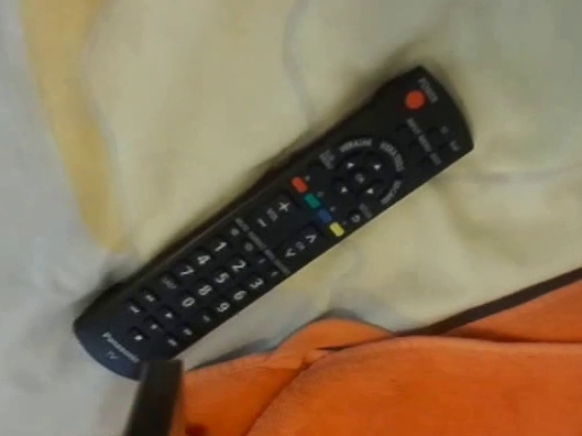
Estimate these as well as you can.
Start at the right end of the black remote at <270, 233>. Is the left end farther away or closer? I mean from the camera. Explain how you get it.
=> Ends: left <93, 359>; right <455, 102>
Axis, right to left (right, down, forward): (-0.81, 0.57, 0.16)
Result: Farther away.
